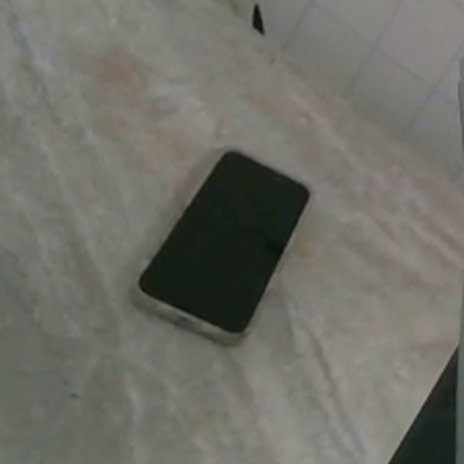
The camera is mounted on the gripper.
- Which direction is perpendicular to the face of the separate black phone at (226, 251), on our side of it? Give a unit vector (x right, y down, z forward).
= [0.29, -0.62, -0.73]
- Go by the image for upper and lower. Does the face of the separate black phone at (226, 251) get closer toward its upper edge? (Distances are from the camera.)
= No.
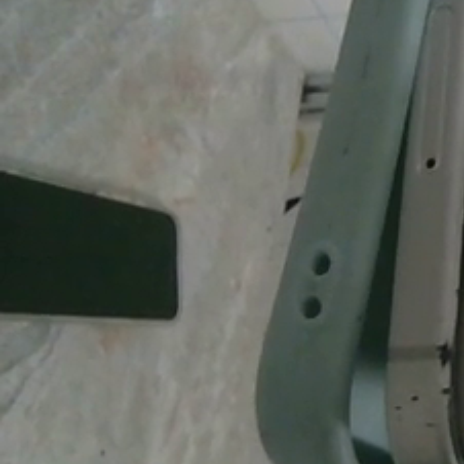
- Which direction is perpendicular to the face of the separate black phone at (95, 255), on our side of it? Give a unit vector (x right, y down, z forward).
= [0.86, -0.09, -0.50]
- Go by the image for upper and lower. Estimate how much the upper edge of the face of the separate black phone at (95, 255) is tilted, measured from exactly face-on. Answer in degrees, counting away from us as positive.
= 8
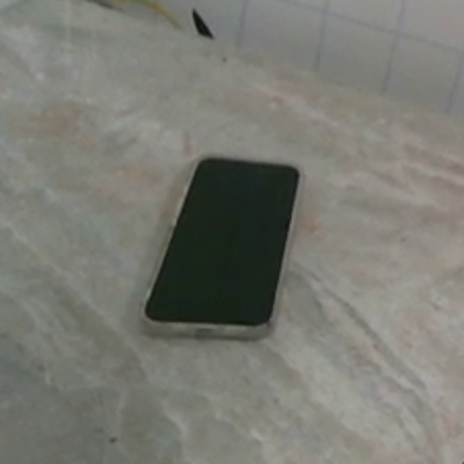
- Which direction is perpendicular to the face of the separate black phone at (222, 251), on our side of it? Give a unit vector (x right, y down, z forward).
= [0.01, -0.70, -0.72]
